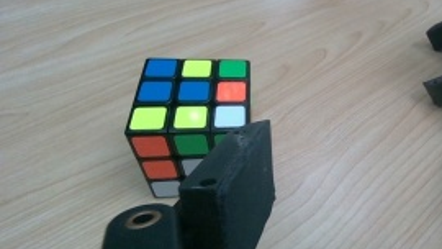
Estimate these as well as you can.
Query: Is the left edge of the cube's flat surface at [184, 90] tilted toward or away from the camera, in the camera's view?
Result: away from the camera
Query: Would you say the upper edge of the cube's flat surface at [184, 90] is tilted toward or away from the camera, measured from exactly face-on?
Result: away from the camera
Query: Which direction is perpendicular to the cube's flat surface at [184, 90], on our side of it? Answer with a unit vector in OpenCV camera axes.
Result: x=-0.10, y=-0.67, z=-0.74
